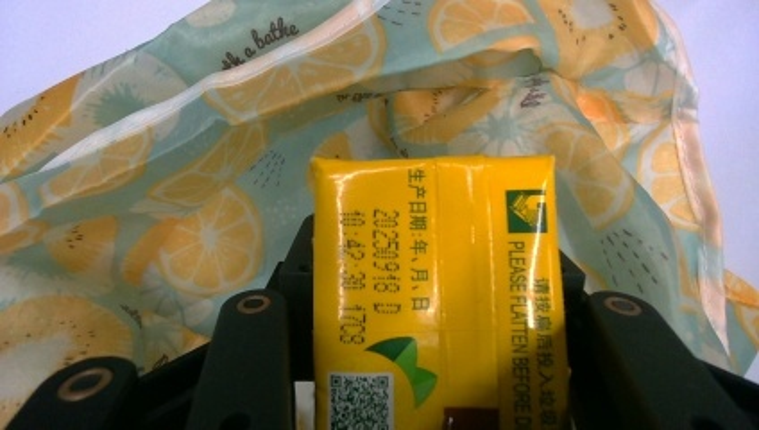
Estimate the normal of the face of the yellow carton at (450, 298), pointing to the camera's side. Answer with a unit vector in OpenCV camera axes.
(0.02, -0.09, -1.00)

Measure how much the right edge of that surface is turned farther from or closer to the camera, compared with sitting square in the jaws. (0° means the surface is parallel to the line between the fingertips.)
Farther by 1°

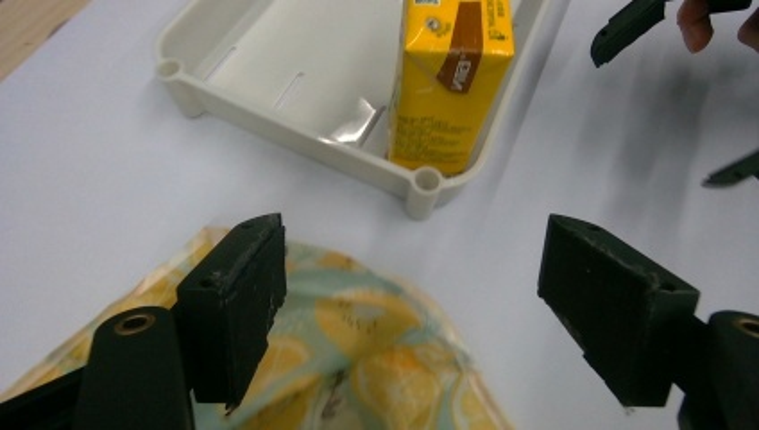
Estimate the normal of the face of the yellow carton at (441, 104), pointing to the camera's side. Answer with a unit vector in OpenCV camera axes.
(-0.07, 0.87, -0.48)

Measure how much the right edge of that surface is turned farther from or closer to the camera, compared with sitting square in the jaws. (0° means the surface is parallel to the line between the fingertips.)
Closer by 4°

